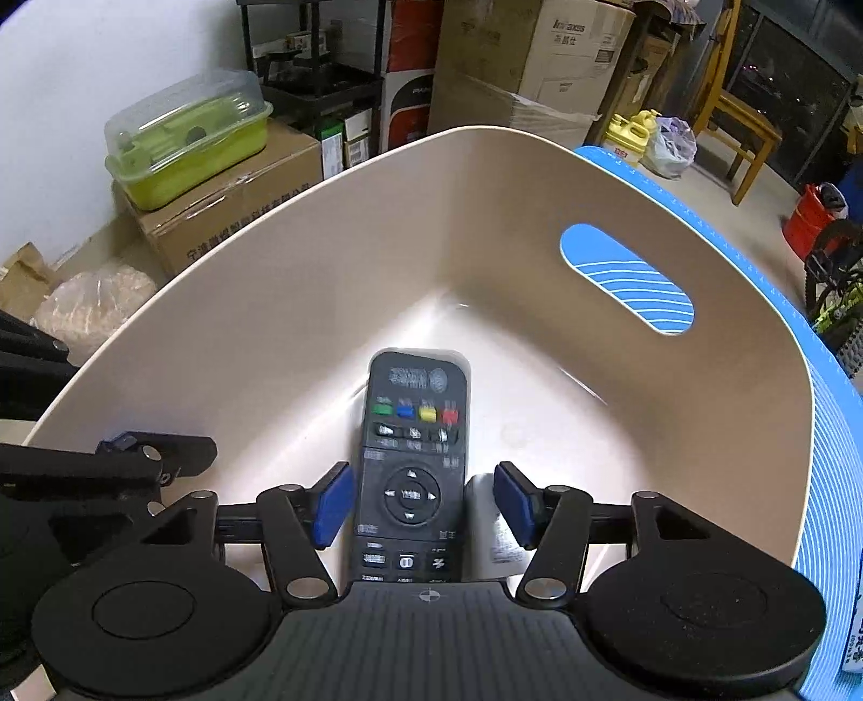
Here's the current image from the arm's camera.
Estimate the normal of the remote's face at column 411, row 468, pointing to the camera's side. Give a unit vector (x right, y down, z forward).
(0.12, -0.46, -0.88)
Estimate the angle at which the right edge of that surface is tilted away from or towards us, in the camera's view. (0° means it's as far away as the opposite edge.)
4 deg away from us
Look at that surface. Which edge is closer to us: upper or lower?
The lower edge
